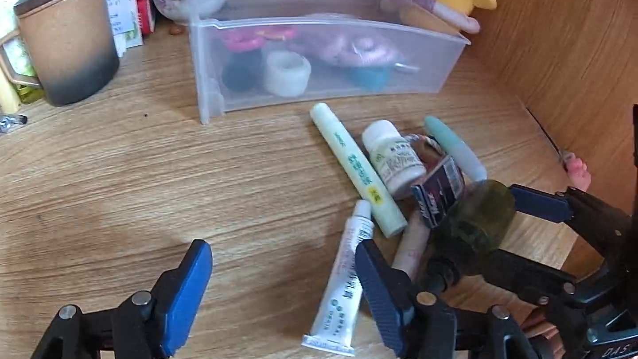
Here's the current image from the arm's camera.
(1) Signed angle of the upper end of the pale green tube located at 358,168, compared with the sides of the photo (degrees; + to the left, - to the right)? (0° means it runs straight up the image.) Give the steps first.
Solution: Ends: upper 314,104; lower 398,233
Result: 33
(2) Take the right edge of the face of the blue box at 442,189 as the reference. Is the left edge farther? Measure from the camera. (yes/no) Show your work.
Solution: Normal (right, down, forward): [0.50, -0.20, -0.84]
Result: no
